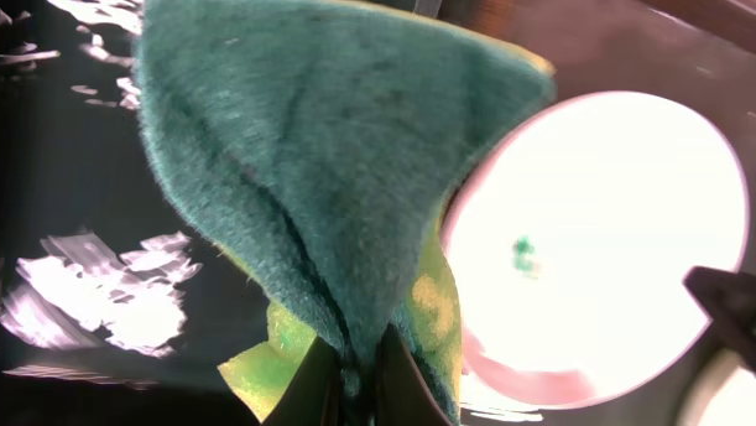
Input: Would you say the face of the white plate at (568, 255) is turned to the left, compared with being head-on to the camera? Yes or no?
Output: no
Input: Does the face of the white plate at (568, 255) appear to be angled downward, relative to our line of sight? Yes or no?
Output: yes
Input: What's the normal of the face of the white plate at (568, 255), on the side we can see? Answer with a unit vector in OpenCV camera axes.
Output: [0.17, 0.28, -0.94]
